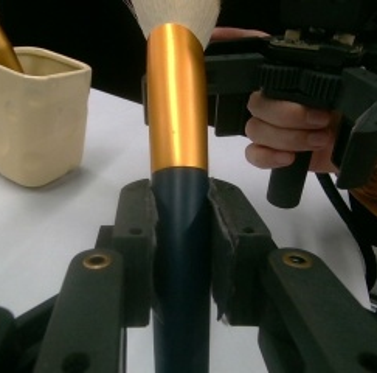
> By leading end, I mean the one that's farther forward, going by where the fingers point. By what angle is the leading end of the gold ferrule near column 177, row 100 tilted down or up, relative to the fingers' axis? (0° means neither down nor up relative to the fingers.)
62° up
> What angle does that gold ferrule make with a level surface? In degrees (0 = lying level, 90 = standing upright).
45°
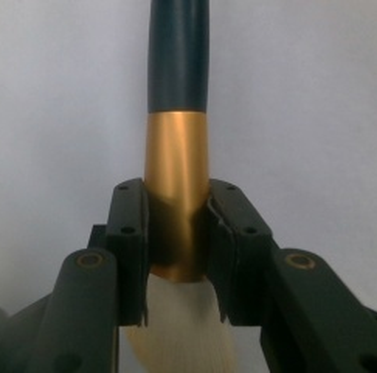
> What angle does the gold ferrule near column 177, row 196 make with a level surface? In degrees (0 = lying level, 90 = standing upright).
5°
